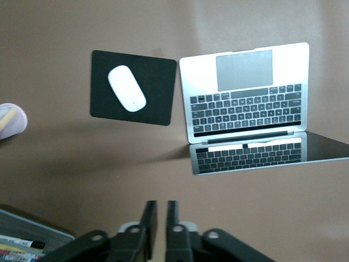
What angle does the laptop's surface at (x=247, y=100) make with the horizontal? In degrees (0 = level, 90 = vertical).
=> 0°
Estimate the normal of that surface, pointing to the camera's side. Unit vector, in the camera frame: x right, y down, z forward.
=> (-0.01, 0.23, -0.97)
